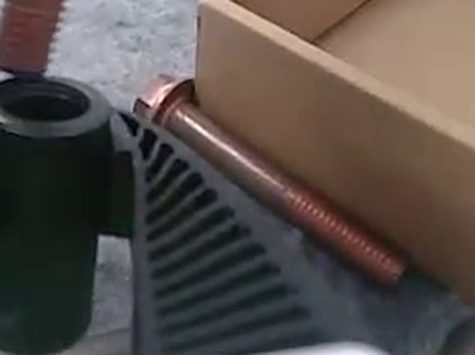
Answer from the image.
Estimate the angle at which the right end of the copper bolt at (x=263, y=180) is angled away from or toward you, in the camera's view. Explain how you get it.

Ends: right (x=398, y=280); left (x=143, y=90)
Axis, left to right (right, down, forward): x=0.76, y=0.56, z=-0.32
Result: 18 degrees toward

